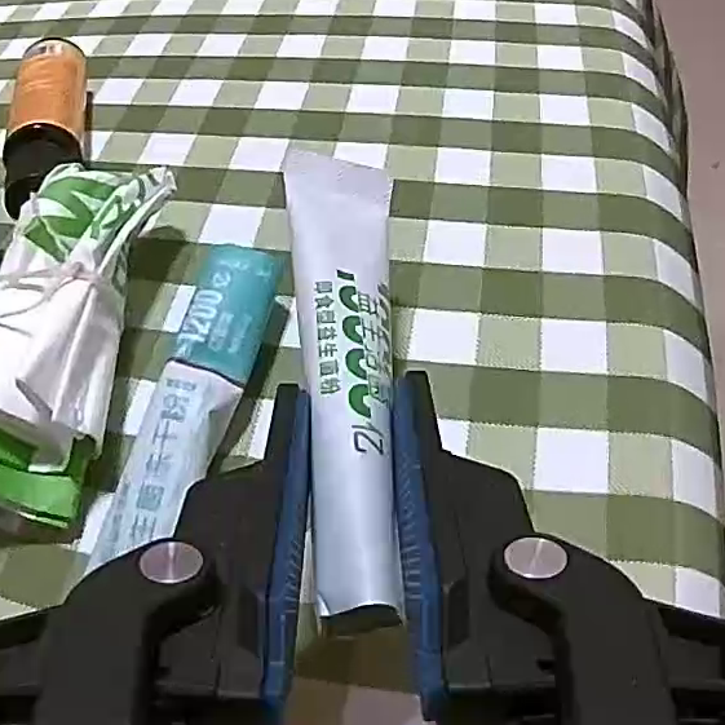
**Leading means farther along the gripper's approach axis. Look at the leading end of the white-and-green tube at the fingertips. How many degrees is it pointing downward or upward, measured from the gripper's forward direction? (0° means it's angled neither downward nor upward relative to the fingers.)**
up by 29 degrees

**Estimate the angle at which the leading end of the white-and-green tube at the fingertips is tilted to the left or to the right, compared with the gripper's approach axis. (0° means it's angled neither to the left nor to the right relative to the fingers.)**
left by 3 degrees

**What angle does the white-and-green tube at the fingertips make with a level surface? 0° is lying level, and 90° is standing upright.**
1 degree

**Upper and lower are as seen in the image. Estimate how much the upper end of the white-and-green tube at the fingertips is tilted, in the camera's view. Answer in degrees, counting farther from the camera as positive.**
37

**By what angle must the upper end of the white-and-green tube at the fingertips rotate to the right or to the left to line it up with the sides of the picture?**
turn it right by 3 degrees

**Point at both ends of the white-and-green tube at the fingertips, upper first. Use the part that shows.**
(335, 149) and (363, 631)

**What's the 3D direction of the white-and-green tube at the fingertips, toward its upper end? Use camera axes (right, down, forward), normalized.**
x=-0.06, y=-0.82, z=0.57

